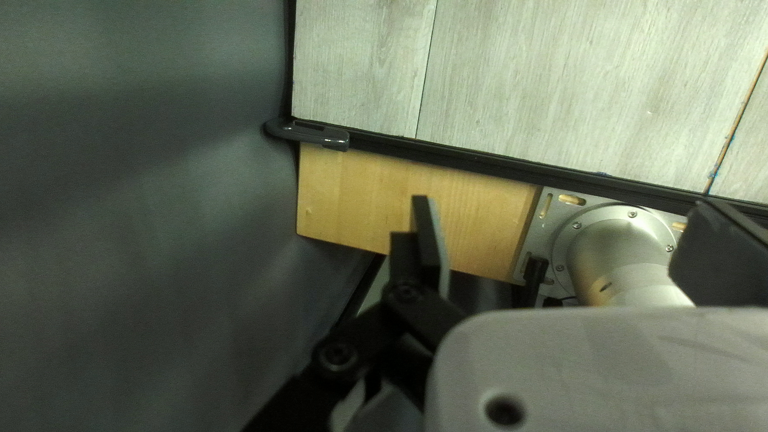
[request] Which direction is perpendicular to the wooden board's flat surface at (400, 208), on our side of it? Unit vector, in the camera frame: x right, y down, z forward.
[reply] [-0.26, 0.36, -0.90]
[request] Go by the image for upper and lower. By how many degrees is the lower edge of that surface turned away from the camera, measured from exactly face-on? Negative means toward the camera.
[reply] 21
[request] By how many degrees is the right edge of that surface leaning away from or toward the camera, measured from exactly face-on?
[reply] 14 degrees toward the camera
